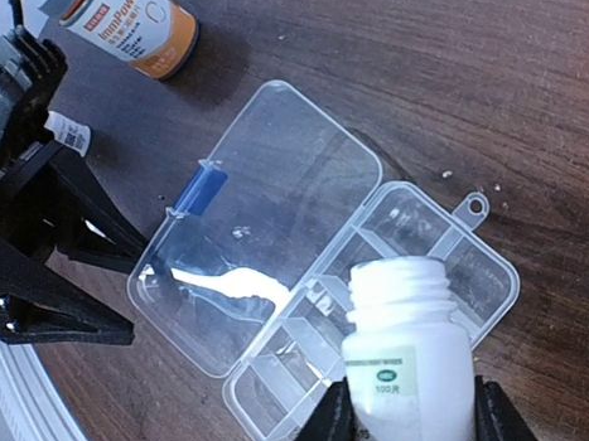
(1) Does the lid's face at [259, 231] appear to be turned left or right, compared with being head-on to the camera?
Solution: Left
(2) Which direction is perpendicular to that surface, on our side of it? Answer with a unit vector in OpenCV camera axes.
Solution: (-0.57, -0.18, -0.81)
